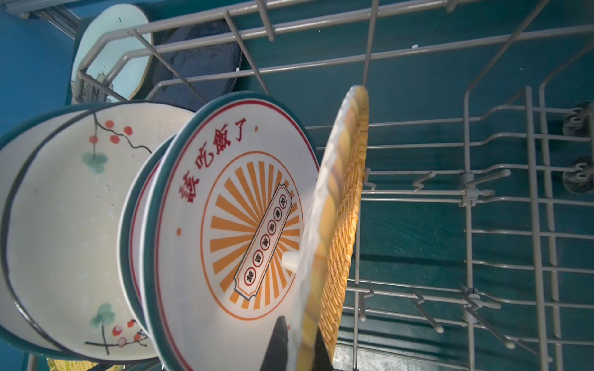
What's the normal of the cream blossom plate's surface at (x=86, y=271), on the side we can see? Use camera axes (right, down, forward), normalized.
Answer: x=0.73, y=-0.16, z=-0.66
